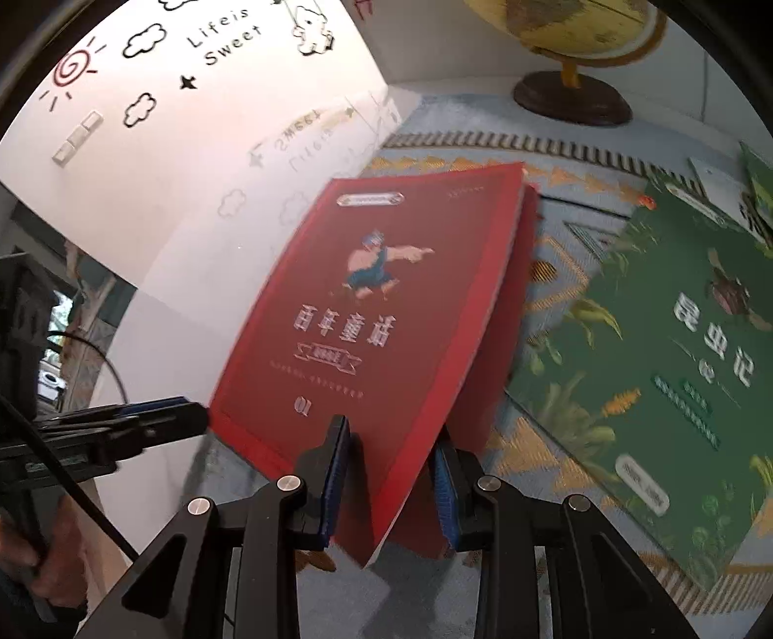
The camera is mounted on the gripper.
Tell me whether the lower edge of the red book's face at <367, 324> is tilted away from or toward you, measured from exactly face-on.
Toward
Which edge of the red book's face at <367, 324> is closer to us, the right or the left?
Right
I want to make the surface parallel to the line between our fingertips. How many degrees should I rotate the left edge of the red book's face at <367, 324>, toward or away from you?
Turn it 26 degrees toward me
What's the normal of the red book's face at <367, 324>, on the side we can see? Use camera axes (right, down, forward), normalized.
(-0.43, -0.48, -0.77)
